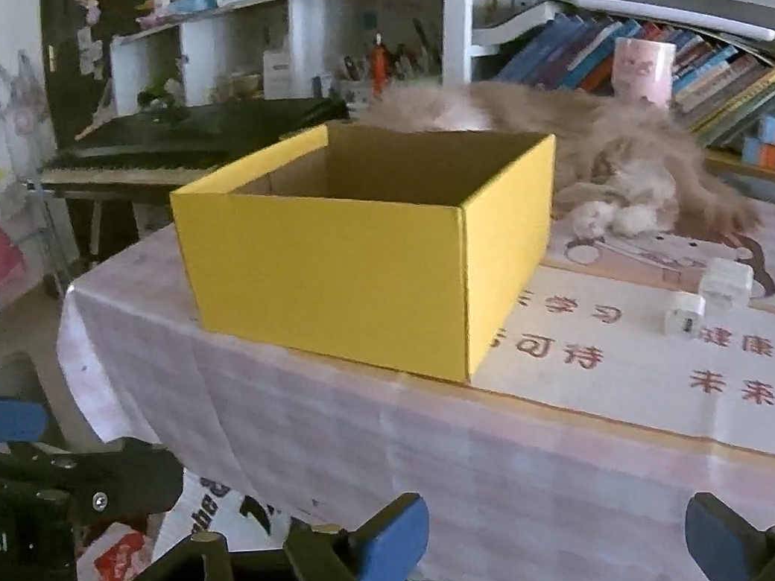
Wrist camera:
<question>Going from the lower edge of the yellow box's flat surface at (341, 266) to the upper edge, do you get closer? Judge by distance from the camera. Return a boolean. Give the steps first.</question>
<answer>Normal (right, down, forward): [-0.45, 0.46, -0.77]
Result: True</answer>
